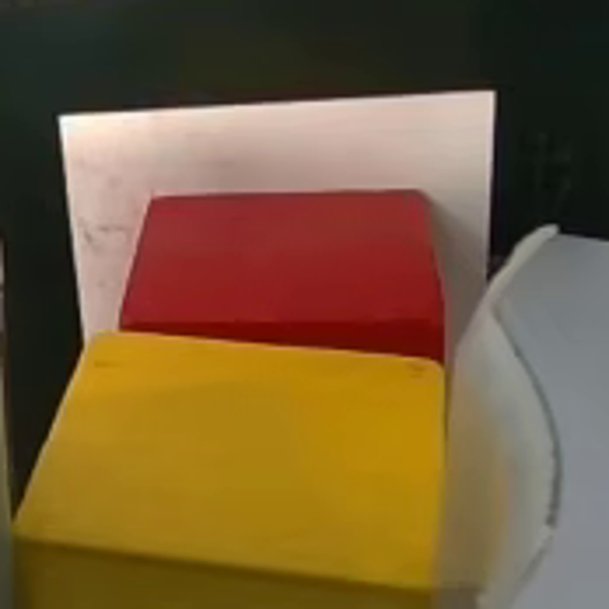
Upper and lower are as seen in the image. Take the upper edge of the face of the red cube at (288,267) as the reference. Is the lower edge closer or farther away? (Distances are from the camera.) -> closer
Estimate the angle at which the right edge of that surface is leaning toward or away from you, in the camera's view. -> 3° toward me
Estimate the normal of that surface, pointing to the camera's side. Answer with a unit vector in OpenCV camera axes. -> (-0.02, -0.87, -0.49)
